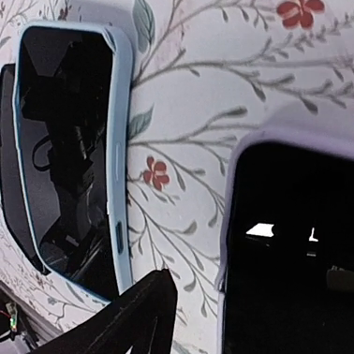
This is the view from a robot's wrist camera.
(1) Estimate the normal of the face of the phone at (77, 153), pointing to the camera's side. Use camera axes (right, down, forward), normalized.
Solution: [-0.48, 0.35, -0.80]
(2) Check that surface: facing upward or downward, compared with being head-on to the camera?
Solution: downward
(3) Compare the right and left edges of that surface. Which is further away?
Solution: the left edge
